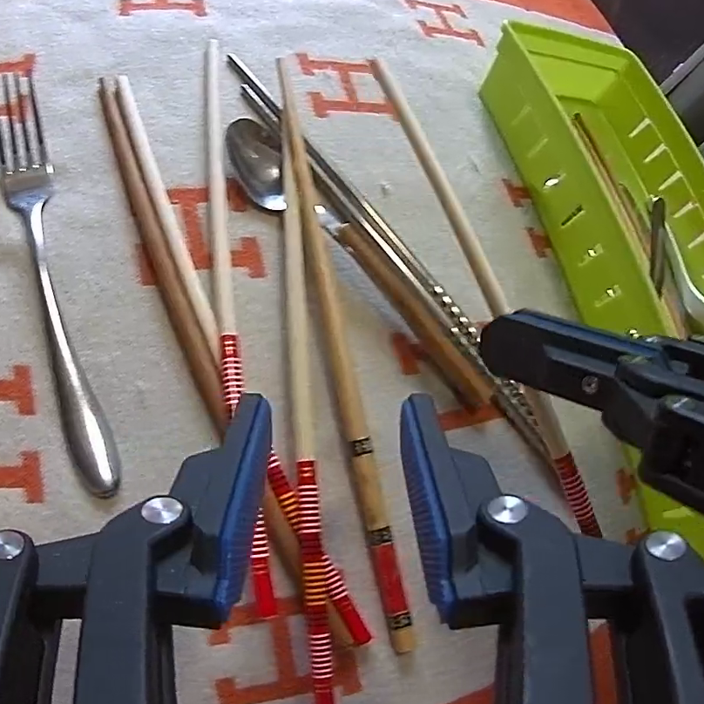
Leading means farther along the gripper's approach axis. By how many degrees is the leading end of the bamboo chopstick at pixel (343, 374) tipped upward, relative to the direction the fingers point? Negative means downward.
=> 50
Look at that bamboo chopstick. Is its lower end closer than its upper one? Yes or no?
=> yes
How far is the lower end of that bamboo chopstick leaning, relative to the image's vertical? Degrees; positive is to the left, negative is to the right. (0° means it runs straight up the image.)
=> -12
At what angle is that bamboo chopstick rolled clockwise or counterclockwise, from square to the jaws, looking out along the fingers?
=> 15° CCW
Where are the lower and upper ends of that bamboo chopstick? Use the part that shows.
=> (405, 653) and (285, 91)
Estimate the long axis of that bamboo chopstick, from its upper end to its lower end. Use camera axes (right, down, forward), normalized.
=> (0.21, 0.95, -0.25)
